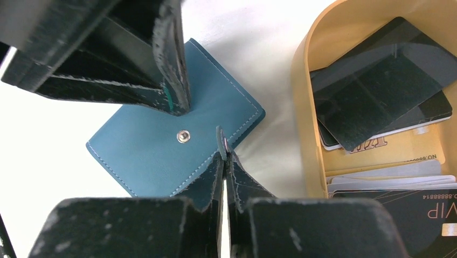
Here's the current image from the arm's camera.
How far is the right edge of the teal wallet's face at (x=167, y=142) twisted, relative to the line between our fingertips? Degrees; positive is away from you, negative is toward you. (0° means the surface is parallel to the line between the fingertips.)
-2
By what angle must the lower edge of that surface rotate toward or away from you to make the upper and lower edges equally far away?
Turn it away from me by 3°.
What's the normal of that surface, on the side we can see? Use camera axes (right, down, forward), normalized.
(-0.03, -0.10, -0.99)
